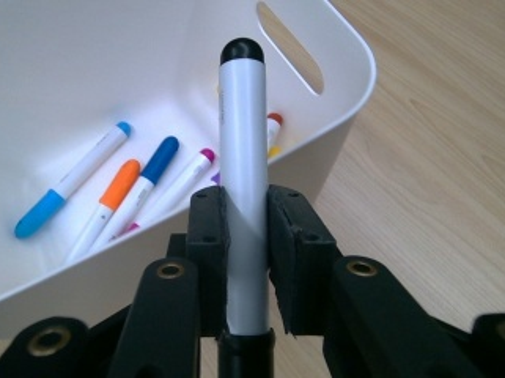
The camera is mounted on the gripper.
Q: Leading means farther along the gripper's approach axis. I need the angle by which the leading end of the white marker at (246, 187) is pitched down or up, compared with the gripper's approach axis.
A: Up by 70 degrees
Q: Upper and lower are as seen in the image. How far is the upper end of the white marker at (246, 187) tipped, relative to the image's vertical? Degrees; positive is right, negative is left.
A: -2
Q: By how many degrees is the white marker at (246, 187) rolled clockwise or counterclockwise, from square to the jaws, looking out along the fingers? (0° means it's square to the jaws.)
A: Counterclockwise by 2 degrees
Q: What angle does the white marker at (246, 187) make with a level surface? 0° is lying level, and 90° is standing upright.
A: 20 degrees
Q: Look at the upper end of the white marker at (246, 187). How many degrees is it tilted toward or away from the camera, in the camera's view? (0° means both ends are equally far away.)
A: Away from the camera by 4 degrees
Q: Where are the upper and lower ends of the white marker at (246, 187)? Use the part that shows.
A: (241, 38) and (250, 334)
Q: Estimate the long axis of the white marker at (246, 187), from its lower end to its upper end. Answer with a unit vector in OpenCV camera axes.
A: (-0.03, -1.00, 0.05)
